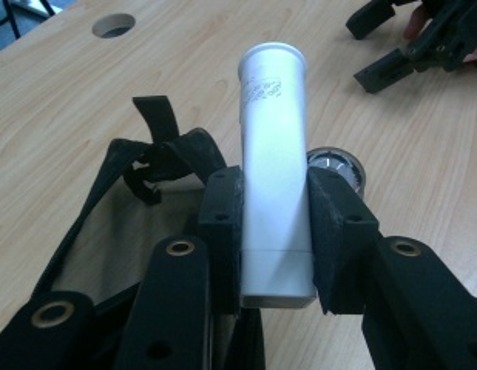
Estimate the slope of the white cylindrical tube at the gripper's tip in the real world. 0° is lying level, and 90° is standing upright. 8°.
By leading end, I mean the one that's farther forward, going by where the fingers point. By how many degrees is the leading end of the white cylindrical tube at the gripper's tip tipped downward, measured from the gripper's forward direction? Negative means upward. -47
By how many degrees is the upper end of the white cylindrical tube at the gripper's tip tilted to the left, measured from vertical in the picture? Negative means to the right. 2
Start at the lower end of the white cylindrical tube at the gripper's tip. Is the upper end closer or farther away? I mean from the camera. Farther away.
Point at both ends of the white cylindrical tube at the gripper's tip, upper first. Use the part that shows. <270, 43> and <279, 307>
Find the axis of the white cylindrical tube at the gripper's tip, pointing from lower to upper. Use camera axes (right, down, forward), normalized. [0.02, -0.90, 0.43]
